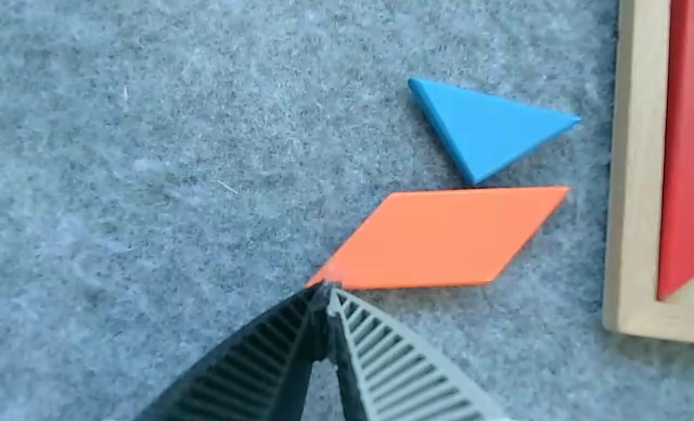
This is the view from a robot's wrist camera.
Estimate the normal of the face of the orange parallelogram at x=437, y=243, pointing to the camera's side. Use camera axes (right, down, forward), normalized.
[-0.01, -0.12, -0.99]

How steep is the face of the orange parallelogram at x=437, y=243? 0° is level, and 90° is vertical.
1°

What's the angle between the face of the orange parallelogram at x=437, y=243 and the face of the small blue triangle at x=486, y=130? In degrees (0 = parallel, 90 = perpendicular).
3°

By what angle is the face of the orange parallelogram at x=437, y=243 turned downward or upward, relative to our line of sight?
Upward by 3°

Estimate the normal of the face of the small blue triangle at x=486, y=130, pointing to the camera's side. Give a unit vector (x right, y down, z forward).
[-0.02, -0.06, -1.00]

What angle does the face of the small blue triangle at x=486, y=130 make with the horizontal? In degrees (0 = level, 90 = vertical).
3°

